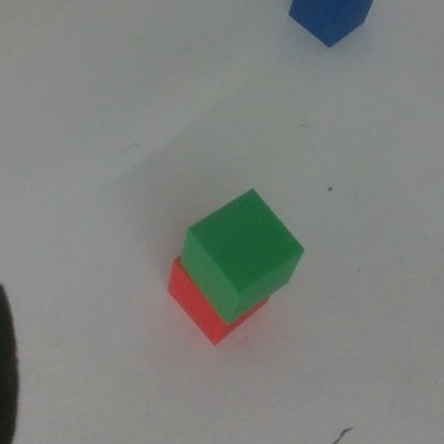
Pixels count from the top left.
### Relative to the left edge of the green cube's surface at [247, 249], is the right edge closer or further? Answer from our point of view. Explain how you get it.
Normal (right, down, forward): x=0.12, y=-0.38, z=-0.92
Result: Further

